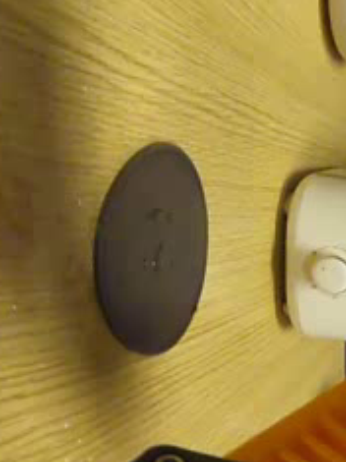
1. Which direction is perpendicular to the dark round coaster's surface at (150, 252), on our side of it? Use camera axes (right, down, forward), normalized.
x=0.87, y=0.07, z=-0.48
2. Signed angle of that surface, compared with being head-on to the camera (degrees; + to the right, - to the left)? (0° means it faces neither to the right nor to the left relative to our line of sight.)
59
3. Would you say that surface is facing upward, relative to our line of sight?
nope
